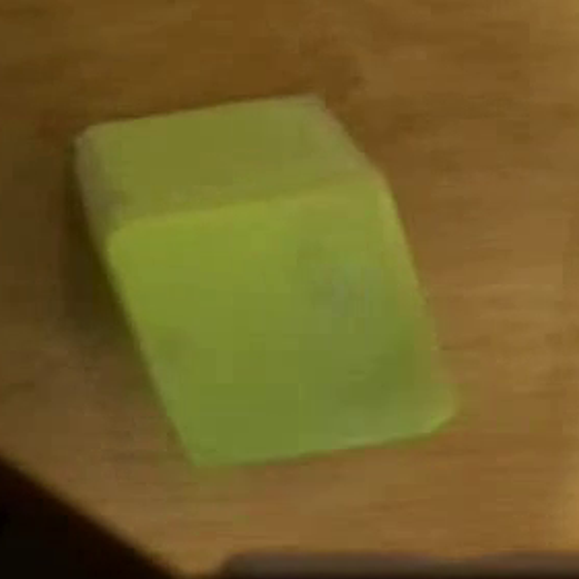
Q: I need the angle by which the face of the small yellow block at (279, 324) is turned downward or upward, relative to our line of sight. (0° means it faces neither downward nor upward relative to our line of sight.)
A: Down by 19°.
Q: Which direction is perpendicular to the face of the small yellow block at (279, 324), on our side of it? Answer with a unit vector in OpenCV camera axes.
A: (0.19, 0.29, -0.94)
